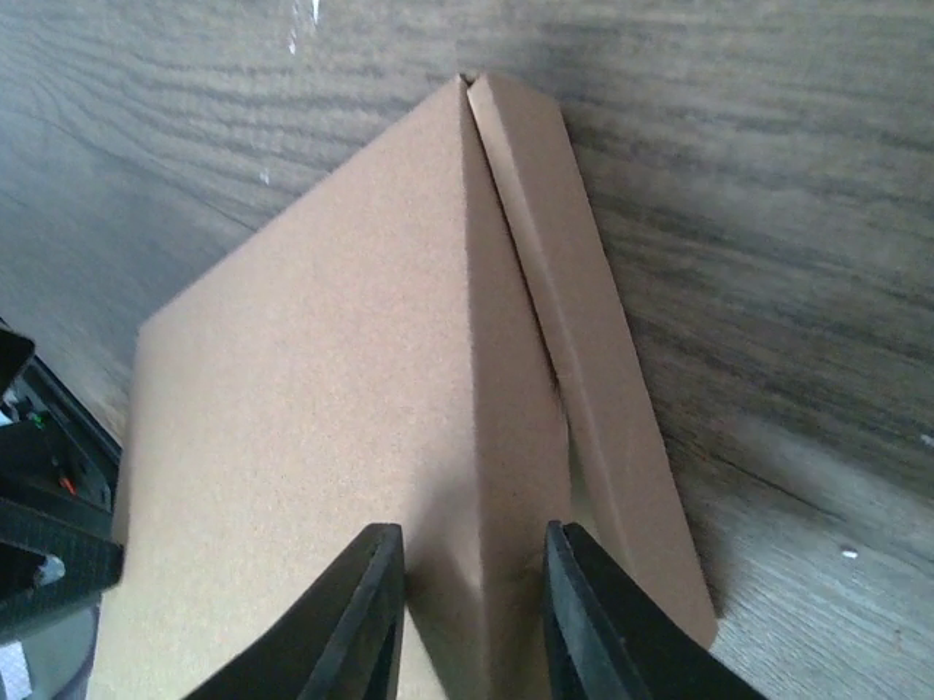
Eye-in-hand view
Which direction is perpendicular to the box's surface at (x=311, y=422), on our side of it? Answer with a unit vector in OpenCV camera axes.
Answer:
x=-0.70, y=-0.21, z=-0.68
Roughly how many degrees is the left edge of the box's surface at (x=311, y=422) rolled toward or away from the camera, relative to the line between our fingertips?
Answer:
away by 44°
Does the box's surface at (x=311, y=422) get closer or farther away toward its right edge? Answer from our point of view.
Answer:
closer
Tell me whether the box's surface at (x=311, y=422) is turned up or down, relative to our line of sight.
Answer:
up
